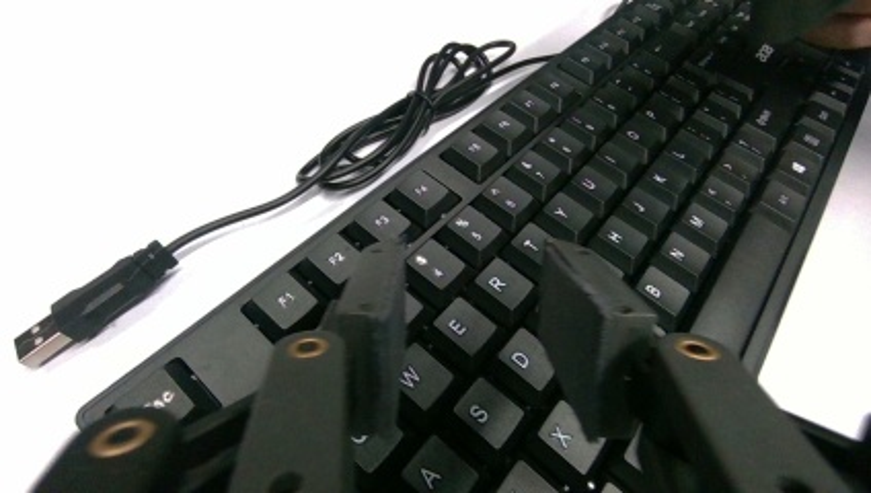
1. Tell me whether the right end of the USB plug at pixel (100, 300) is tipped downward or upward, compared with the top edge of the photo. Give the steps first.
Ends: right (168, 252); left (18, 359)
Result: Upward
